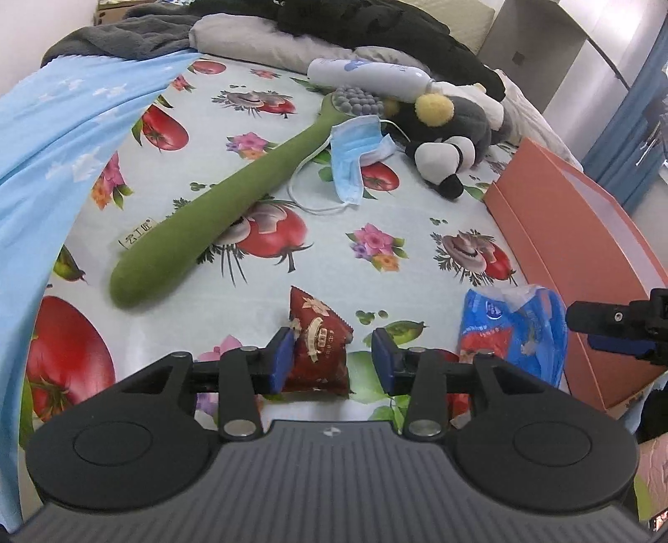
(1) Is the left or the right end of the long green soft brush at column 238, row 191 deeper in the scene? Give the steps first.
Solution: Ends: right column 373, row 91; left column 119, row 309
Axis, left to right (right, down, forward): (0.37, -0.66, 0.66)
Result: the right end
